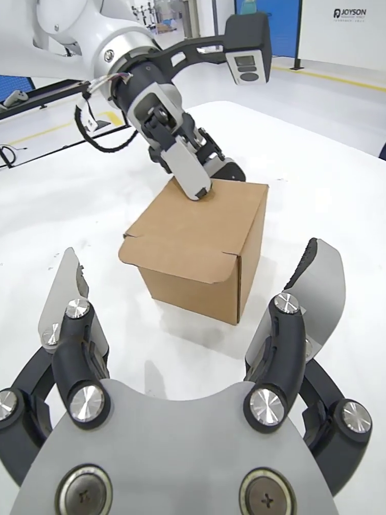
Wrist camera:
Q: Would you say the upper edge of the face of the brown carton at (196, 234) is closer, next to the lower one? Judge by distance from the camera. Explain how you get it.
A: Normal (right, down, forward): (-0.18, -0.63, -0.76)
Result: No
